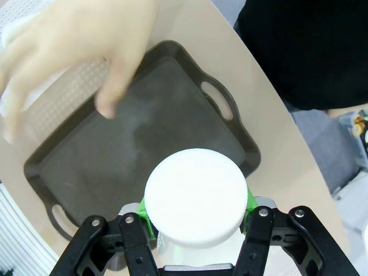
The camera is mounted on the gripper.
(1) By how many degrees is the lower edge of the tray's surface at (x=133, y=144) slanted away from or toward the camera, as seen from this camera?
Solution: 7° away from the camera
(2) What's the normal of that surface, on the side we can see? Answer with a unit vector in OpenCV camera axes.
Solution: [0.09, 0.10, -0.99]
